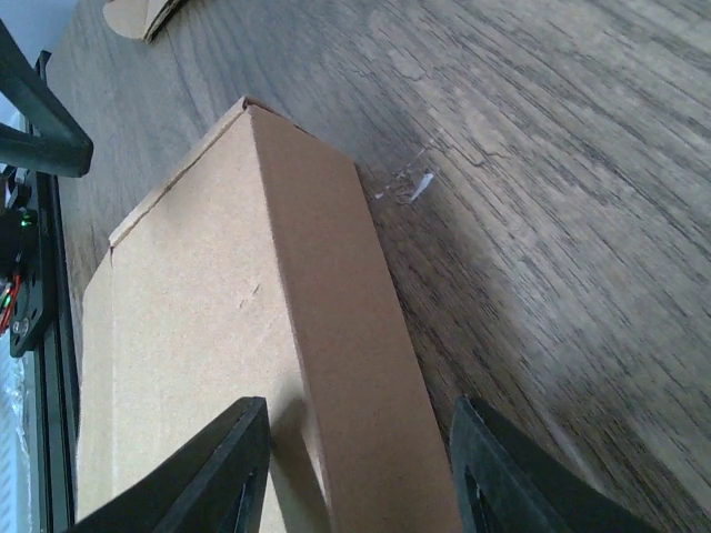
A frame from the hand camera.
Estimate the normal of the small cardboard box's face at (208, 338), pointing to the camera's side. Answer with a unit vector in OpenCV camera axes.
[-0.62, -0.18, -0.76]
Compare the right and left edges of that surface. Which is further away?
The left edge.
